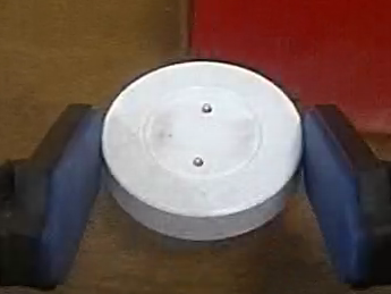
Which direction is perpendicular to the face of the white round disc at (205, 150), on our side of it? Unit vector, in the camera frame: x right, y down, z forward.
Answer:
[-0.01, -0.58, -0.81]
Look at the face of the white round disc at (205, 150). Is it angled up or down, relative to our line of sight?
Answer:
Up
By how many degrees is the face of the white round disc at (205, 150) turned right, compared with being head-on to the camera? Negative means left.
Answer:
0
